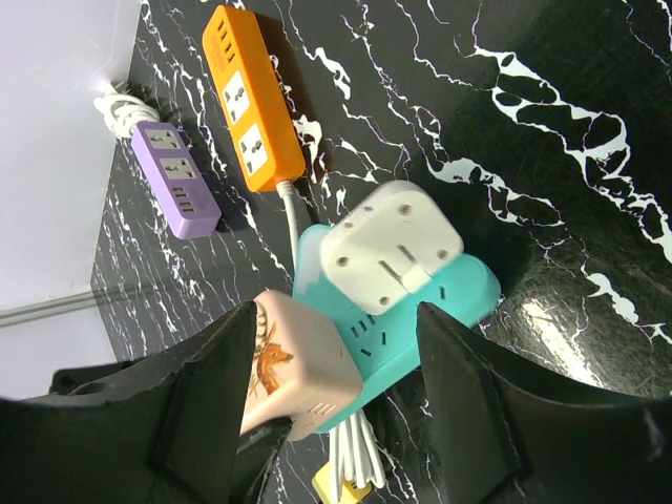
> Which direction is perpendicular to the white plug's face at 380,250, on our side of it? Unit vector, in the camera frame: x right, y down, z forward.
x=0.05, y=0.49, z=-0.87
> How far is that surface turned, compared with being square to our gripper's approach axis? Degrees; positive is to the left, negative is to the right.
-4
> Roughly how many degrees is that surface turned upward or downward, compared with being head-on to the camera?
30° down
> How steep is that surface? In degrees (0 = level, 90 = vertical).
51°
